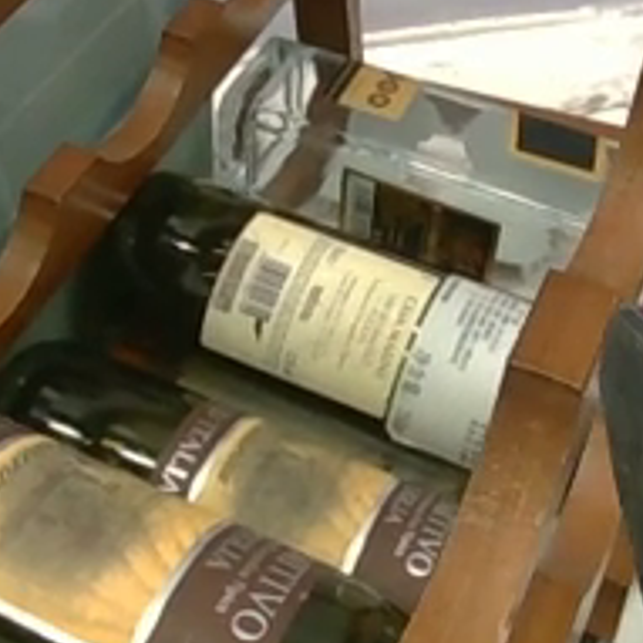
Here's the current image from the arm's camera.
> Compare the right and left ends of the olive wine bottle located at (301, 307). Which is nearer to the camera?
the right end
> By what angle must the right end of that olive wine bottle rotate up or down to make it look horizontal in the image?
turn it 22° up
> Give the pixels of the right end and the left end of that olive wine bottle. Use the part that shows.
(503, 387) and (103, 229)
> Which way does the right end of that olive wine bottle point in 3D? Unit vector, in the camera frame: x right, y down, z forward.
[0.89, 0.35, -0.29]
